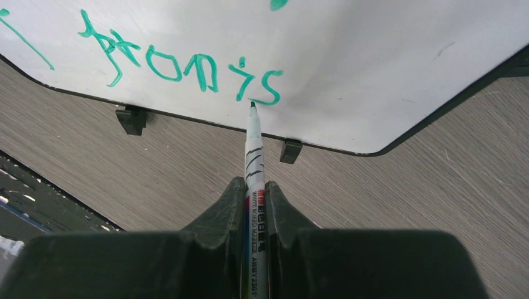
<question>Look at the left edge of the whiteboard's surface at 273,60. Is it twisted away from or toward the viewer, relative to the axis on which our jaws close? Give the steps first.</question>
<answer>Normal (right, down, forward): (-0.20, 0.92, -0.33)
Line between the fingertips: (1.00, 0.00, 0.02)
Result: away from the viewer</answer>
